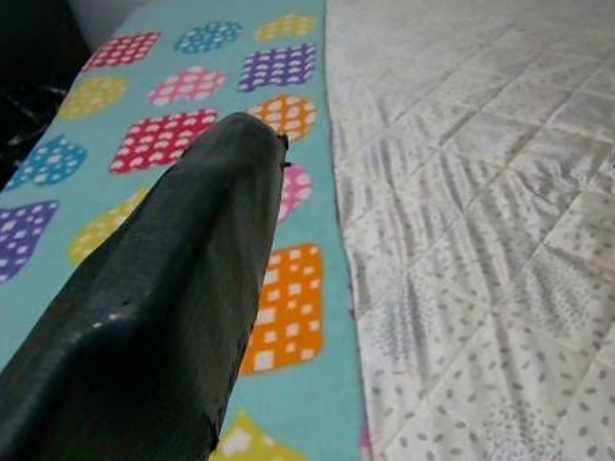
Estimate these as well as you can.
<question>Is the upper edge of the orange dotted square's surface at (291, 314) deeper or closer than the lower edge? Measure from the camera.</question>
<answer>deeper</answer>
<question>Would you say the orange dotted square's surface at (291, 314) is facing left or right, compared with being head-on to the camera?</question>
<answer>left</answer>
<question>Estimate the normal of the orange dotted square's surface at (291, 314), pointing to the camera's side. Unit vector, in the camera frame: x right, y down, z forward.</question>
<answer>[-0.23, -0.70, -0.67]</answer>
